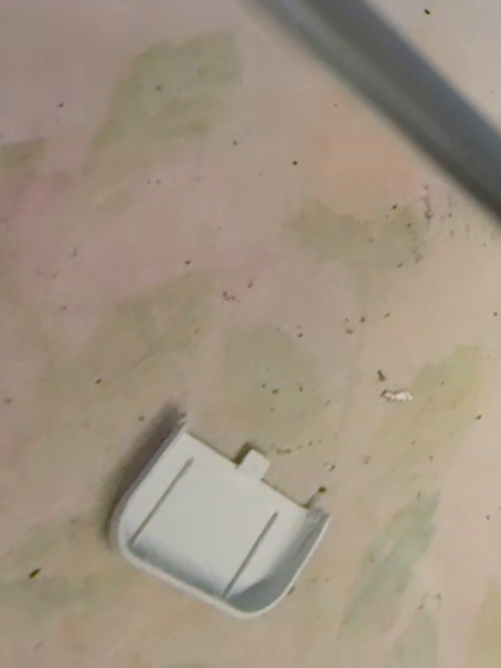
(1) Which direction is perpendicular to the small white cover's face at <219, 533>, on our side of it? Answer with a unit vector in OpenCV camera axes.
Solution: [0.51, -0.03, -0.86]
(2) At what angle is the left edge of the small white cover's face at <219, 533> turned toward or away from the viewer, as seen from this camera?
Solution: 31° toward
